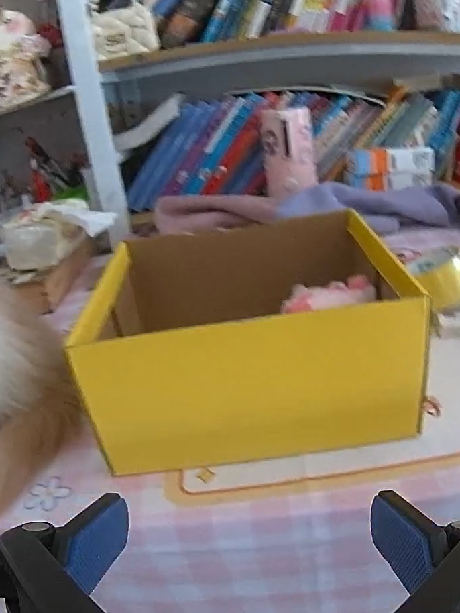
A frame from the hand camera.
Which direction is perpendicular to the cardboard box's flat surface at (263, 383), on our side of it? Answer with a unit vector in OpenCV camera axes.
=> [0.02, 0.45, -0.90]
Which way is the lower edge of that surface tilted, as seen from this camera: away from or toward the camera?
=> away from the camera
